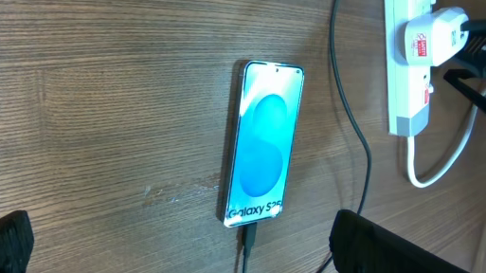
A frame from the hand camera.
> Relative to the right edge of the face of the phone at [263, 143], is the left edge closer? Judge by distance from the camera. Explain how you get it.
Normal (right, down, forward): (0.62, 0.24, -0.75)
Result: Yes
